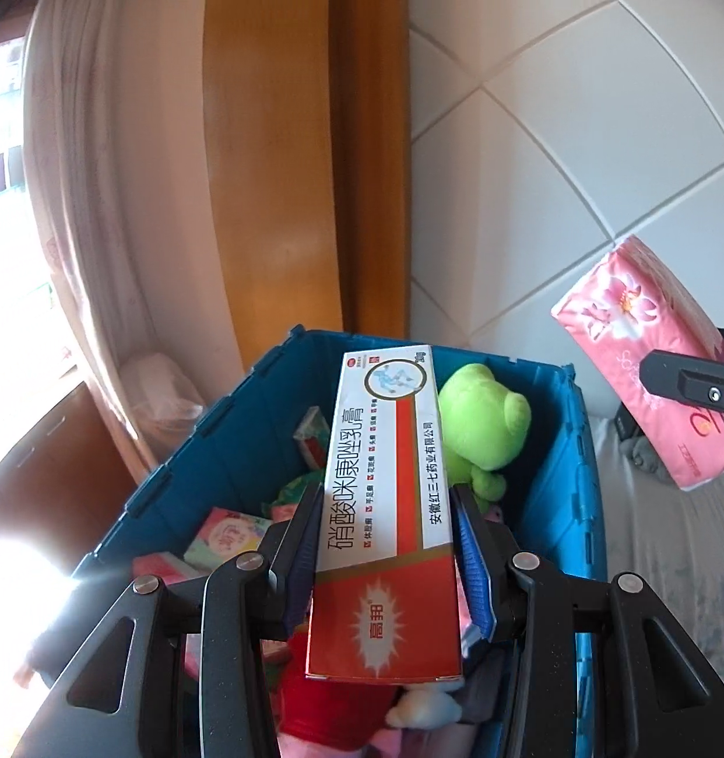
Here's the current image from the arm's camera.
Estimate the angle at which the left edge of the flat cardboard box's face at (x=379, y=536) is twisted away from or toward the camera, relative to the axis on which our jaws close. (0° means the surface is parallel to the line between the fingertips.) 6° away
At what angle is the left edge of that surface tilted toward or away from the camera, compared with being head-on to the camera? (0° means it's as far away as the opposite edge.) 7° away
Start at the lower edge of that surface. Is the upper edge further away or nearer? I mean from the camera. further away
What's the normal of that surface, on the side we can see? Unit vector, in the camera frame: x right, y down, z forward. [-0.14, -0.74, -0.65]
